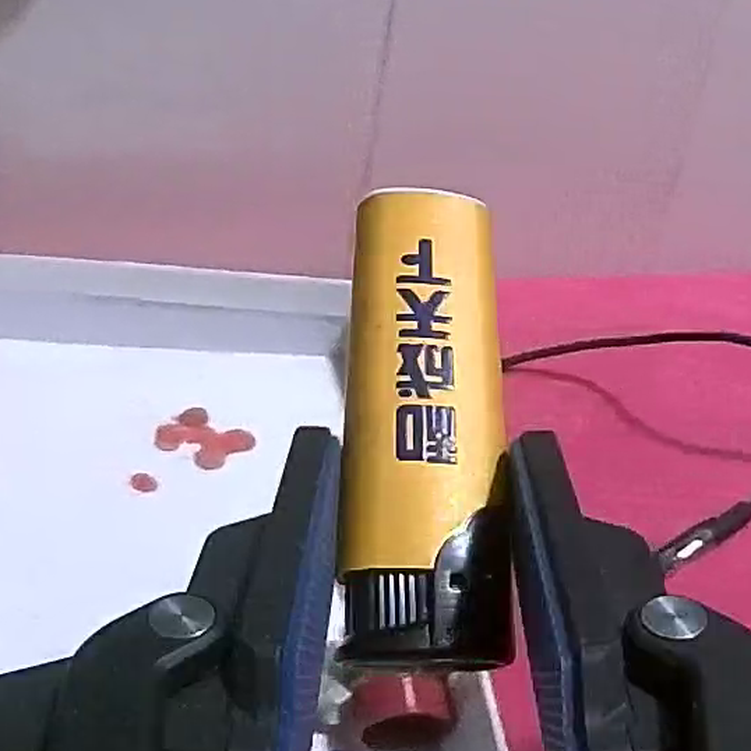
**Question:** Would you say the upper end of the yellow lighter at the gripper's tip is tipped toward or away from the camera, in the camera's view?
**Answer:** Away from the camera

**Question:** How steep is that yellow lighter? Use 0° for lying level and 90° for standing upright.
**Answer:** 24 deg

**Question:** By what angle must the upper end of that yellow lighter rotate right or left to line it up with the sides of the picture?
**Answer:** Turn it 1 deg right

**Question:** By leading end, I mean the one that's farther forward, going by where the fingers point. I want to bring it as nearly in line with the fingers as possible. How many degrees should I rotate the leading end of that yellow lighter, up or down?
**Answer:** Turn it 38 deg down

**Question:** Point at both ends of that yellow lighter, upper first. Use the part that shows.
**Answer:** (x=416, y=189) and (x=428, y=669)

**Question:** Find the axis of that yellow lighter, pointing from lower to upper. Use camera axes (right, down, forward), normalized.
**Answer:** (0.01, -0.88, 0.48)

